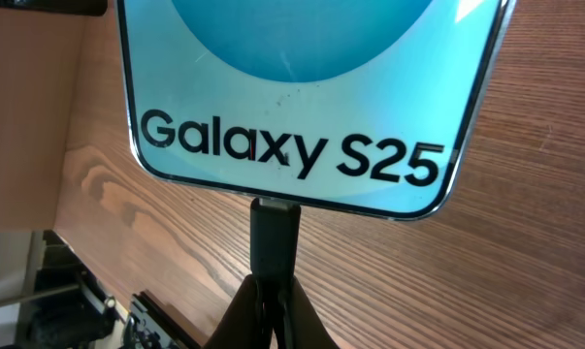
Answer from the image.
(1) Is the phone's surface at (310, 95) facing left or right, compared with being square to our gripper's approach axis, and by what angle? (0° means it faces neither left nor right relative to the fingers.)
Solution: left by 11°
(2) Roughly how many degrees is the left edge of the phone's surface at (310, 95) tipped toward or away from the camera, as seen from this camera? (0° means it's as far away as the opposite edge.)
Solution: away by 5°
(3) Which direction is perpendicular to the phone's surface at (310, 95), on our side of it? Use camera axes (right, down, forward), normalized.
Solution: [-0.14, 0.37, -0.92]
